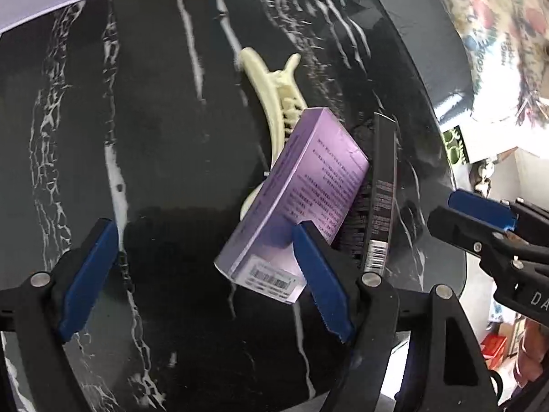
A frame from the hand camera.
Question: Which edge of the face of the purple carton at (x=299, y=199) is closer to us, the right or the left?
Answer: the left edge

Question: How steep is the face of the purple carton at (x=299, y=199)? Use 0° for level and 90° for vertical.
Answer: 23°

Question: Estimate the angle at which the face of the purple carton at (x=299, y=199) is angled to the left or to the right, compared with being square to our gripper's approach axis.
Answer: to the right by 20°

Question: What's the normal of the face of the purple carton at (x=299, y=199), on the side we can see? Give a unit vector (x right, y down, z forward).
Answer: (0.57, 0.21, -0.79)

